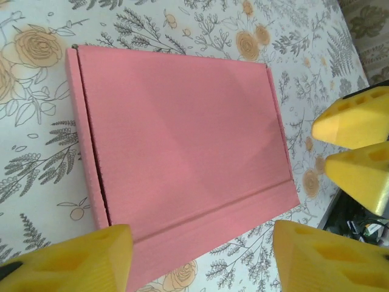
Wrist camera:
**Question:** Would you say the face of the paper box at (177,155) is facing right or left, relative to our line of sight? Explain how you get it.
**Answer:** Normal (right, down, forward): x=0.56, y=-0.17, z=-0.81
Result: Right.

